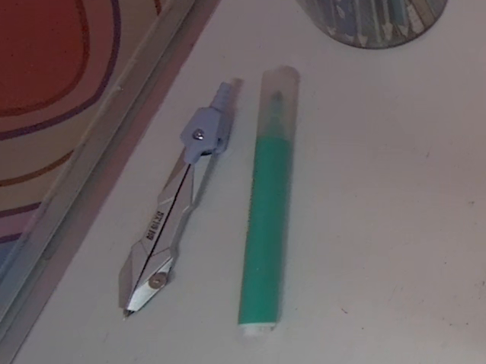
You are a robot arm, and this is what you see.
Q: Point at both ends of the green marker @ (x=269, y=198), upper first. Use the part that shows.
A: (x=280, y=64) and (x=257, y=334)
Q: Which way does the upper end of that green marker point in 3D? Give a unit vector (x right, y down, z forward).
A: [0.08, -0.95, 0.29]
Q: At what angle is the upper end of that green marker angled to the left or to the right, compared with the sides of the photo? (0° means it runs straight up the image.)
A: To the right by 5 degrees.
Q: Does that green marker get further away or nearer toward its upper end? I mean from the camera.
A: Further away.
